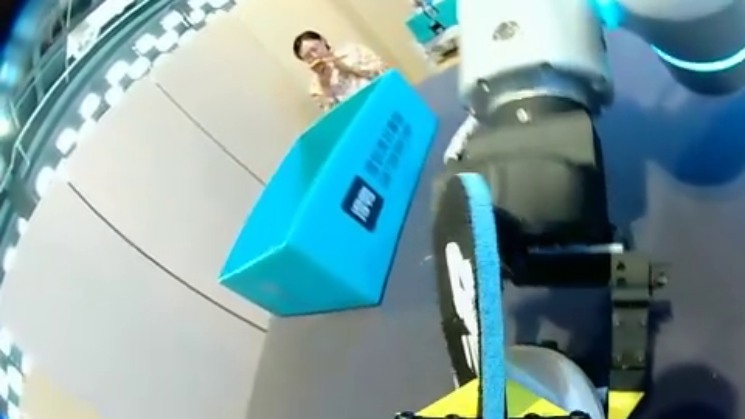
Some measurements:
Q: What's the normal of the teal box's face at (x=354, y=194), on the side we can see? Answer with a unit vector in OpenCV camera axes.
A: x=0.66, y=-0.26, z=-0.71
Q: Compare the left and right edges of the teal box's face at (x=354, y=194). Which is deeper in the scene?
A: The right edge
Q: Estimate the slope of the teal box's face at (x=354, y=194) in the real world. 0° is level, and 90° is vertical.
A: 89°
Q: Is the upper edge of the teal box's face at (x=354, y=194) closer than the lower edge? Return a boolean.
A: False
